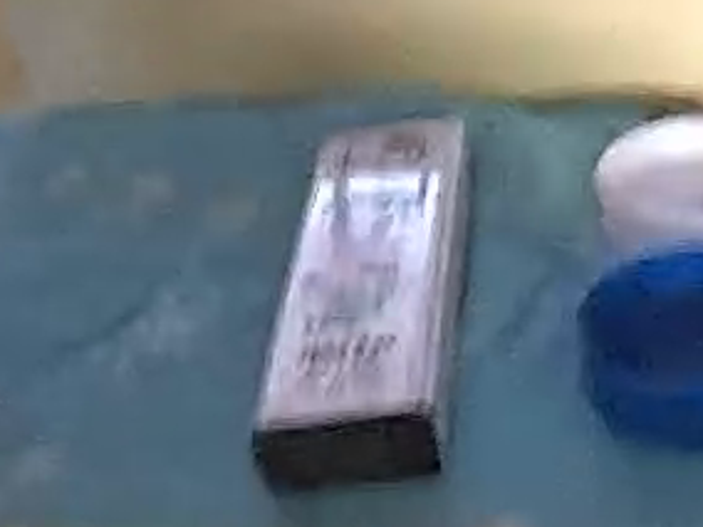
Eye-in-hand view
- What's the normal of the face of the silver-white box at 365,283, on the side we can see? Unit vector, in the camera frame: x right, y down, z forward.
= (-0.22, -0.82, -0.53)
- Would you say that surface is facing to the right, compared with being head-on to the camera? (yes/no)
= No
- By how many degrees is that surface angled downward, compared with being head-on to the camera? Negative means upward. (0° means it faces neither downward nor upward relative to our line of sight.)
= -56
